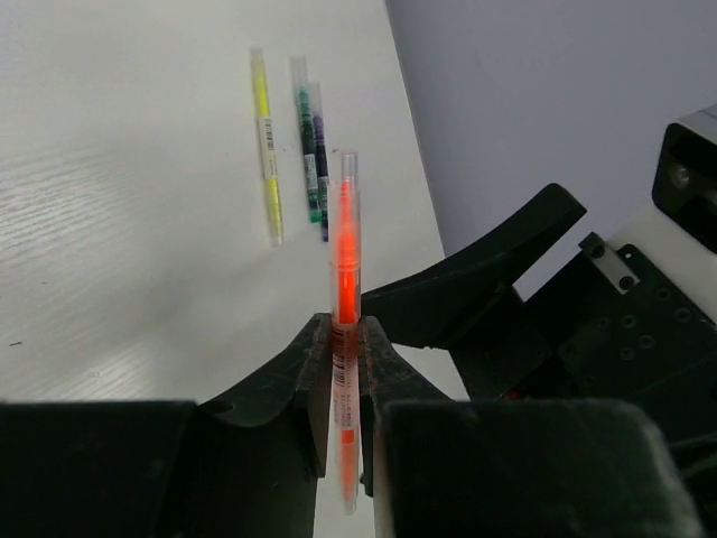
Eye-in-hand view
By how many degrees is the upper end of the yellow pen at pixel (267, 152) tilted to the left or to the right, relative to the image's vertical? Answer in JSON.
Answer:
{"direction": "left", "degrees": 6}
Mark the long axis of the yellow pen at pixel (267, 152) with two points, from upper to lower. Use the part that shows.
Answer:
(256, 48) and (278, 245)
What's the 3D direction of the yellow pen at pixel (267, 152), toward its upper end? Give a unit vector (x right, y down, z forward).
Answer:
(-0.10, -0.99, -0.06)
